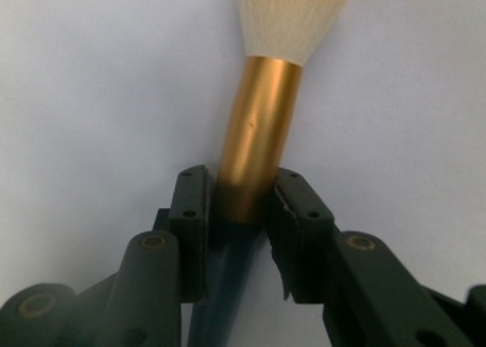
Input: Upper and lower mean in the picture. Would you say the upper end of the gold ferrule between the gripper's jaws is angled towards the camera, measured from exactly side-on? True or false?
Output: True
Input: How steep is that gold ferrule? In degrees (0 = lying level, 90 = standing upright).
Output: 4 degrees
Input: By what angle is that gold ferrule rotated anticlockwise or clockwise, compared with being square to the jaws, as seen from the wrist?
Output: Clockwise by 10 degrees
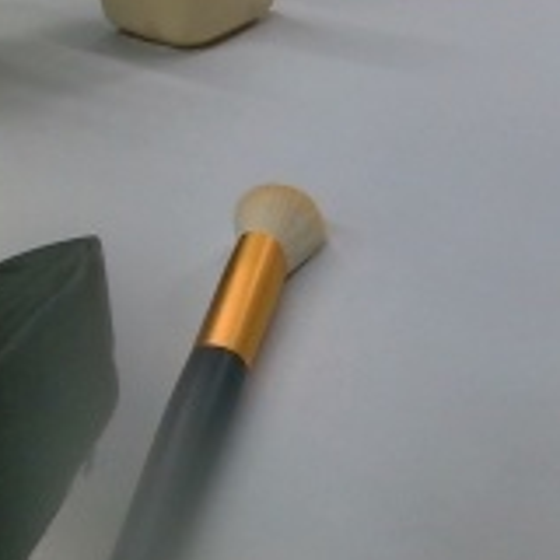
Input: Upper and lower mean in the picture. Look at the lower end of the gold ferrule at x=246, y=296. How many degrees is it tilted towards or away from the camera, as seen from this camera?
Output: Towards by 39 degrees
